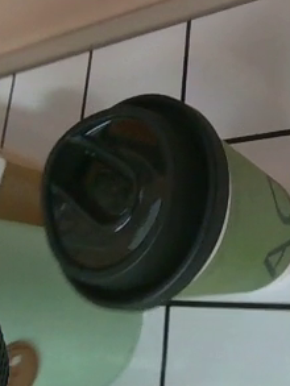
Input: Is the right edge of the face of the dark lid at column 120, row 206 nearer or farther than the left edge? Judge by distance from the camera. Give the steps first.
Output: Normal (right, down, forward): x=-0.64, y=-0.18, z=-0.74
Result: Nearer.
